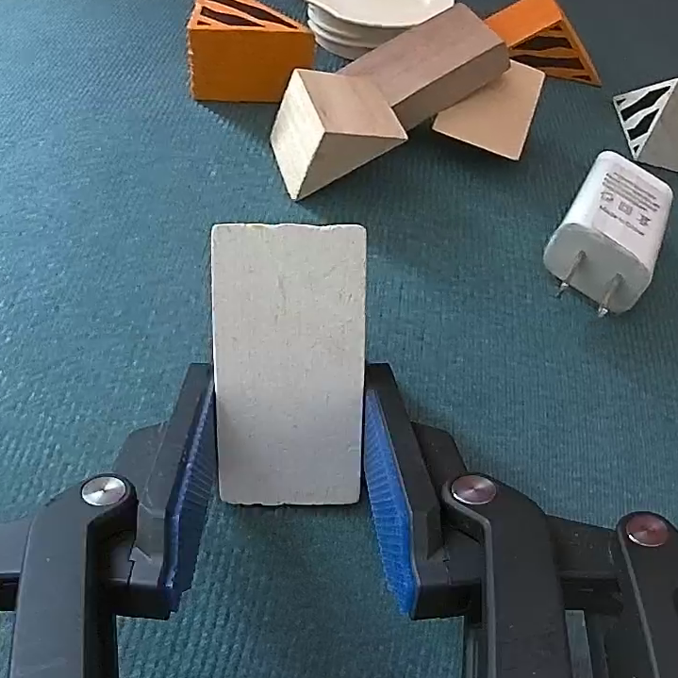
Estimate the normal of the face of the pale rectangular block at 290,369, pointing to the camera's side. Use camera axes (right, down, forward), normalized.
x=0.06, y=0.24, z=-0.97
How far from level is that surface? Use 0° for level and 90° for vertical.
43°
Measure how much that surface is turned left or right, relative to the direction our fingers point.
2° left
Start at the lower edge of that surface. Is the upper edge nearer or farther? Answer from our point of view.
Nearer
